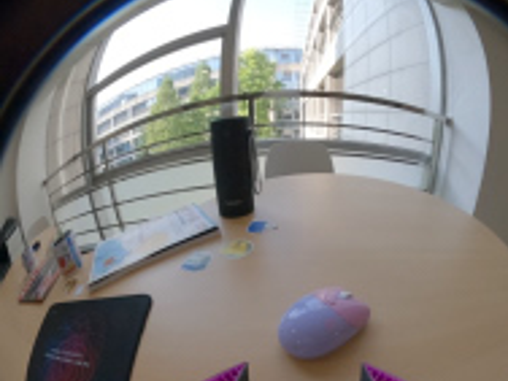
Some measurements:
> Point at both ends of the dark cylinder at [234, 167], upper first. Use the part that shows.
[233, 118] and [237, 216]
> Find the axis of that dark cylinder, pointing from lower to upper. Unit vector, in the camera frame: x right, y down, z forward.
x=-0.05, y=-0.96, z=-0.26
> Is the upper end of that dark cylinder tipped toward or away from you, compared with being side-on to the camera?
toward
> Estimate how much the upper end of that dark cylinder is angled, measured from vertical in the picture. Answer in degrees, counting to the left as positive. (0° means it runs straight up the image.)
2
